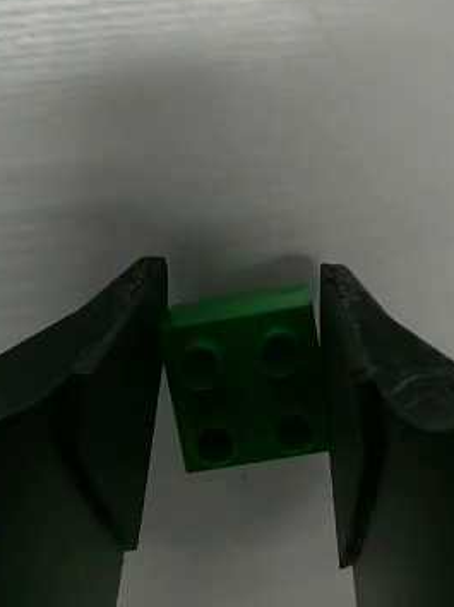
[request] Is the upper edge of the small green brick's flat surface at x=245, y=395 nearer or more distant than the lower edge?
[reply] Nearer.
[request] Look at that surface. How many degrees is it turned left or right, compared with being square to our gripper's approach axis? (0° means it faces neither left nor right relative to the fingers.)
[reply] 4° right.
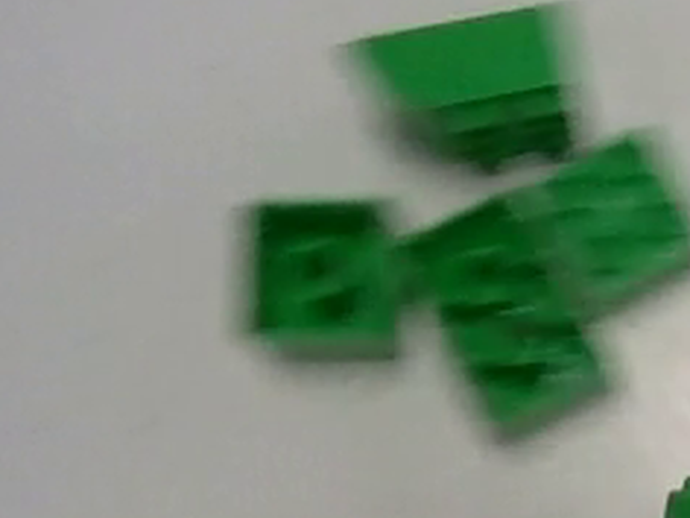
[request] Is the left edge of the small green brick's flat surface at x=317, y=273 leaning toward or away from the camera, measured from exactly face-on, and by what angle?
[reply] 20° away from the camera.
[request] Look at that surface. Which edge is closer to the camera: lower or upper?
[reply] The lower edge.
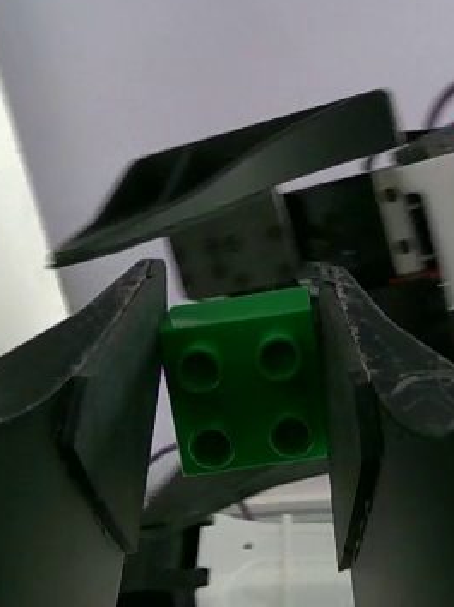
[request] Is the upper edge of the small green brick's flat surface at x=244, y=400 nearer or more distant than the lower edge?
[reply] Nearer.
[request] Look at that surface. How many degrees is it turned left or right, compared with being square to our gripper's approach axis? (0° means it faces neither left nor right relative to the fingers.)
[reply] 6° left.
